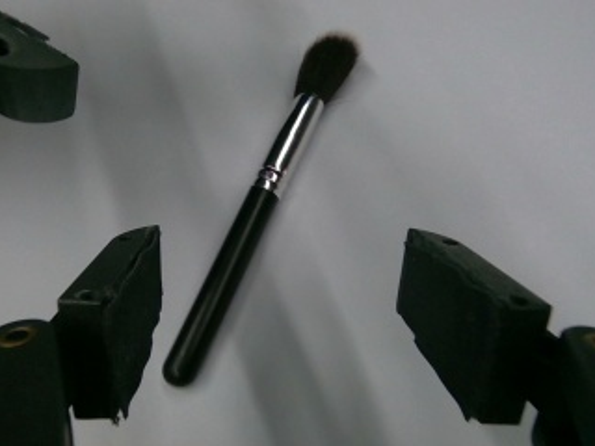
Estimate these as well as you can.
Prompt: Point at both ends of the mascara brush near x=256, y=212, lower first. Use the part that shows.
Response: x=172, y=383 and x=343, y=35

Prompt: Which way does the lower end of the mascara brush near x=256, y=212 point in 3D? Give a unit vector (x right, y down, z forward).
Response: (-0.38, 0.85, -0.36)

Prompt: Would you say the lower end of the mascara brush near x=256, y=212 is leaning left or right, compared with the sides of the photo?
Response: Left

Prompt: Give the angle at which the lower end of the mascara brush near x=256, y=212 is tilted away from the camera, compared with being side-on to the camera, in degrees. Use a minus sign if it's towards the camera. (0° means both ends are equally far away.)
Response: -25

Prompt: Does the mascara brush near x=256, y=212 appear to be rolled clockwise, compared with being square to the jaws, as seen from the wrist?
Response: Yes

